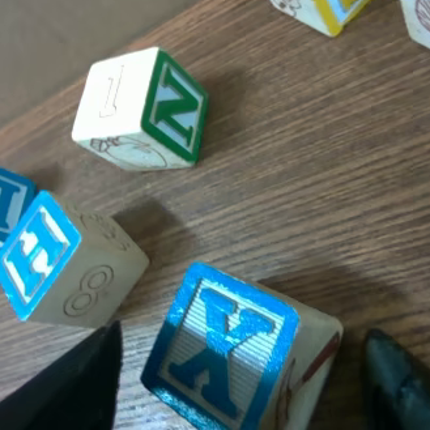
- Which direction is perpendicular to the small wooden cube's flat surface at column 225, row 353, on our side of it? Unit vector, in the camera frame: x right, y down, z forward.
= x=-0.49, y=-0.31, z=-0.81
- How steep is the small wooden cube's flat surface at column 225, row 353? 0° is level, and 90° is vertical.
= 2°.
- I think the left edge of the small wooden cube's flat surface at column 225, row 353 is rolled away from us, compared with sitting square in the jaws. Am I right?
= Yes.
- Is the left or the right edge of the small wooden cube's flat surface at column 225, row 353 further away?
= Left.
